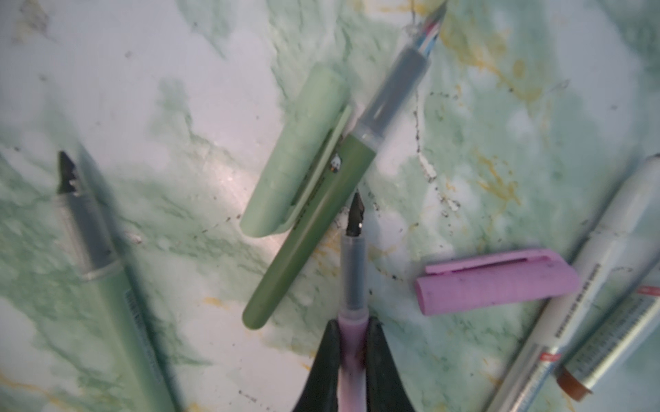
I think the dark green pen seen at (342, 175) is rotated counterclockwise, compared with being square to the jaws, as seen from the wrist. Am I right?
nope
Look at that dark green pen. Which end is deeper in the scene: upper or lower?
lower
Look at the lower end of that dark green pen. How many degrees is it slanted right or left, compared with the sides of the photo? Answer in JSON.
{"direction": "left", "degrees": 31}
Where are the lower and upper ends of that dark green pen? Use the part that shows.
(249, 328) and (447, 4)
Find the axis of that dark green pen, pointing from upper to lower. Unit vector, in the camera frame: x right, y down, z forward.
(-0.53, 0.81, 0.24)
